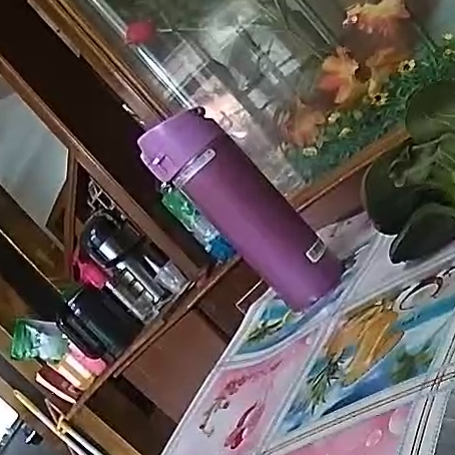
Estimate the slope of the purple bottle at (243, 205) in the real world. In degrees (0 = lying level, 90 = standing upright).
89°

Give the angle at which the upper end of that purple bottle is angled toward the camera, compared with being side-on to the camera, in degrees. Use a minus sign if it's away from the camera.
2

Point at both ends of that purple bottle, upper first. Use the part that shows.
(161, 116) and (326, 296)

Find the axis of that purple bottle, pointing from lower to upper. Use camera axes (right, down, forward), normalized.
(-0.68, -0.73, -0.04)

